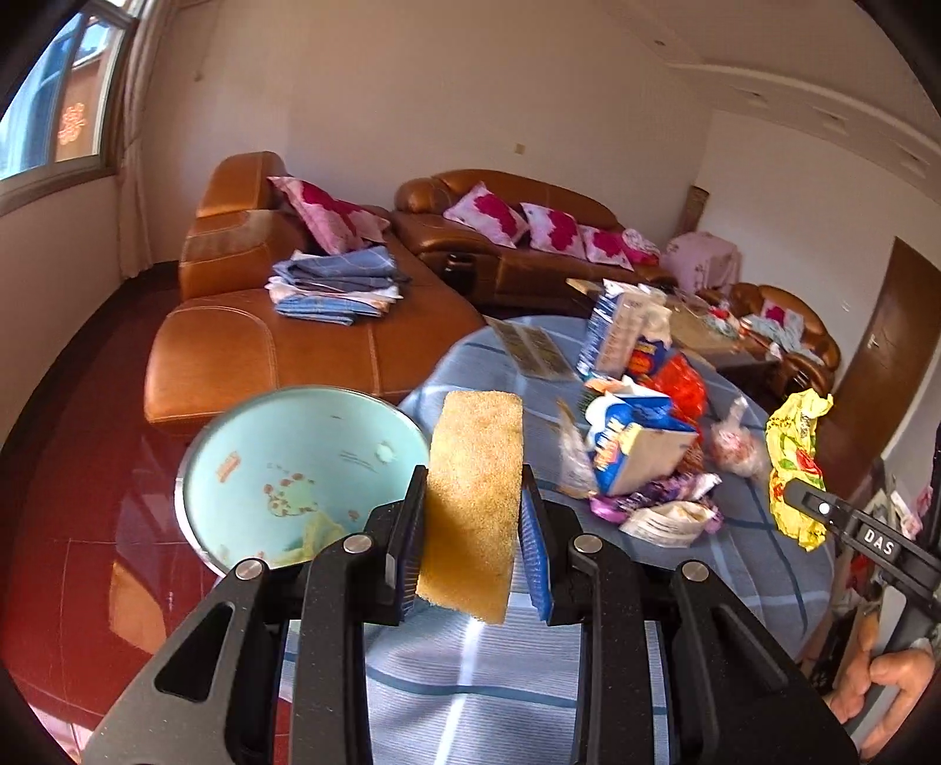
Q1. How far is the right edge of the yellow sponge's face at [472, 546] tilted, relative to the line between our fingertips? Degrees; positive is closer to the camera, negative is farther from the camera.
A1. 3

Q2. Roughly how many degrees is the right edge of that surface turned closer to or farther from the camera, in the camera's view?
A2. Closer to the camera by 2°.

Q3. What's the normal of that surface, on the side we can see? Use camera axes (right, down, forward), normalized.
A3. x=-0.04, y=-0.38, z=-0.92

